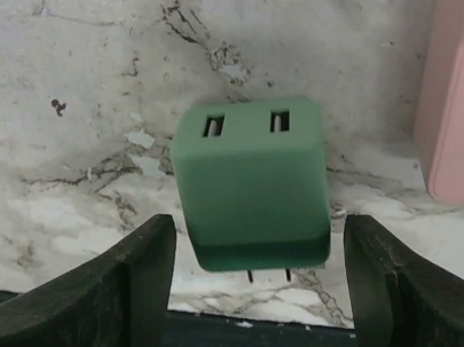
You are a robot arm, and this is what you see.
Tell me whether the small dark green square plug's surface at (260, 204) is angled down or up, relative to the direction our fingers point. Up
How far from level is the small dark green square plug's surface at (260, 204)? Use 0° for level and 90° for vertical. 5 deg
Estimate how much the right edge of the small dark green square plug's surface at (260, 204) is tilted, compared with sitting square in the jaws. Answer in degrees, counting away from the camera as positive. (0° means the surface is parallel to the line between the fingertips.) -1
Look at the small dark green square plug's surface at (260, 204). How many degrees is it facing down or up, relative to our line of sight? Down by 36 deg
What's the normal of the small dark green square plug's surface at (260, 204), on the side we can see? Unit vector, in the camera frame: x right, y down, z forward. [-0.09, 0.54, -0.84]
